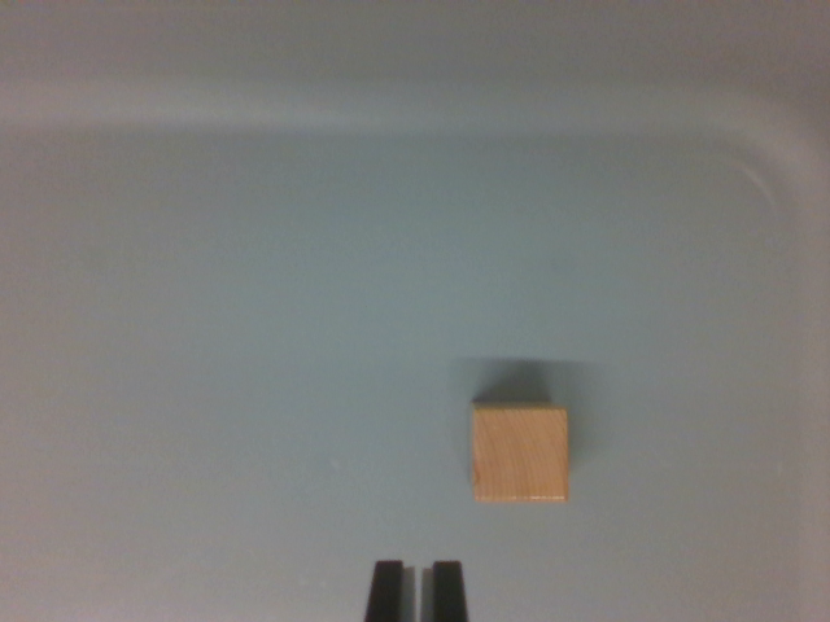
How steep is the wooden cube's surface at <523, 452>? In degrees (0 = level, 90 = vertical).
3°.
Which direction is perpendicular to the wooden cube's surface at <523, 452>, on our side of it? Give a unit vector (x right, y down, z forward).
[0.02, -0.06, -1.00]
